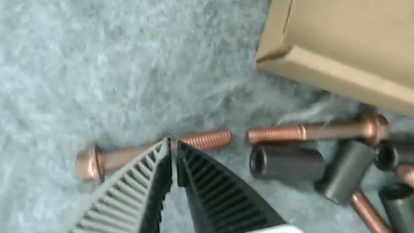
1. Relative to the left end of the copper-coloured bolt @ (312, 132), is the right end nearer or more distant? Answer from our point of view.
More distant.
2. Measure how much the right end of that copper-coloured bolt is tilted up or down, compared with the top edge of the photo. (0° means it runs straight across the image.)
Up by 4°.
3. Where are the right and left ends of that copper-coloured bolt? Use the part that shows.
(388, 127) and (247, 136)
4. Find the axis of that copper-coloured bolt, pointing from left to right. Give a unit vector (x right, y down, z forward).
(1.00, -0.06, 0.07)
